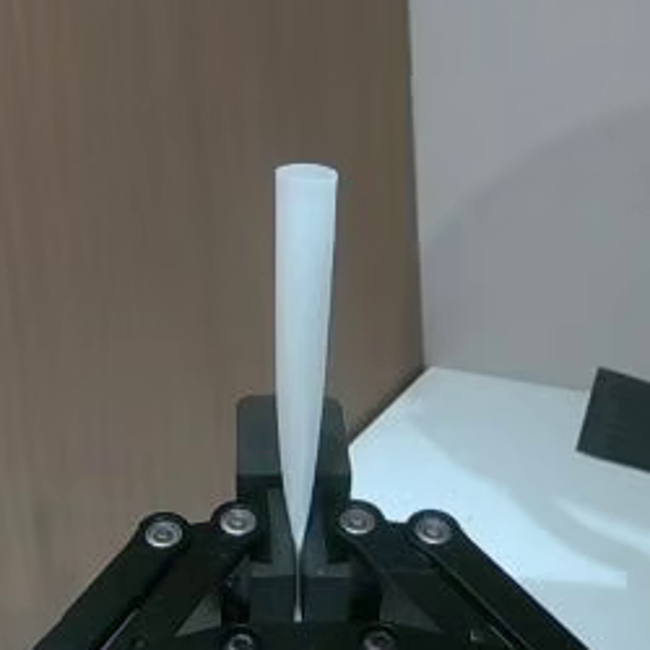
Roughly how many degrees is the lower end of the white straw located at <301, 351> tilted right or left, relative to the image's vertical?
1 degree left.
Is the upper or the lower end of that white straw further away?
The lower end.
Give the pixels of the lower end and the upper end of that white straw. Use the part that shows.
<297, 547> and <306, 164>
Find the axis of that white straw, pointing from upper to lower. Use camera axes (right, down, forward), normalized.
[-0.03, 0.96, 0.26]
